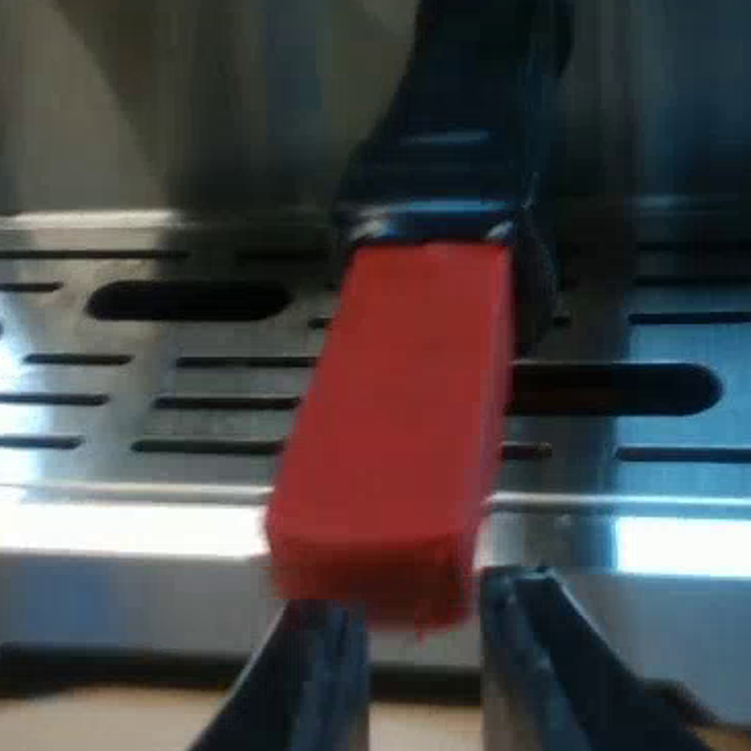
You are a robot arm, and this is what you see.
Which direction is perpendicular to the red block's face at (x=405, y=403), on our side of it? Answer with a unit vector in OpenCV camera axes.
(-0.14, -0.74, -0.66)

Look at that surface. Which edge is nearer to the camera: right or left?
The right edge

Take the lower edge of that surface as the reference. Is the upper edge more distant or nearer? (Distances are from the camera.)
More distant

